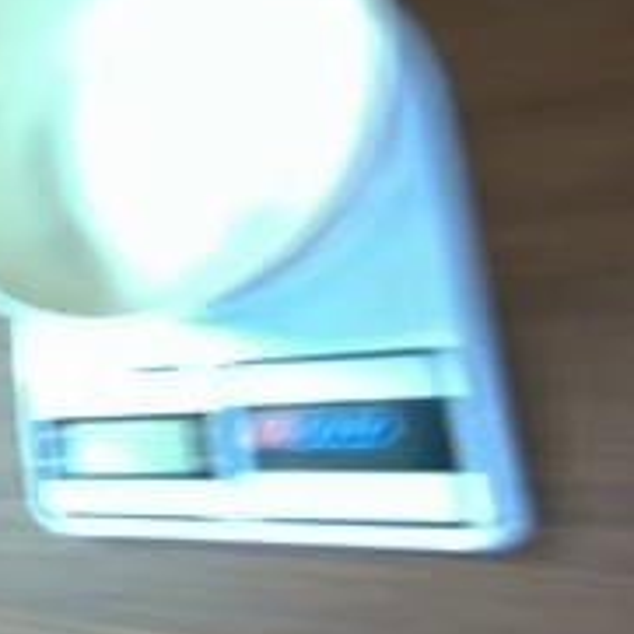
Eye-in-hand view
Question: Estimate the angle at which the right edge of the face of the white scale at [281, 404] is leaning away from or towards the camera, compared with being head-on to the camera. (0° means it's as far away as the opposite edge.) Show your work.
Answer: Normal (right, down, forward): [-0.30, -0.04, -0.95]
Result: towards the camera by 19 degrees

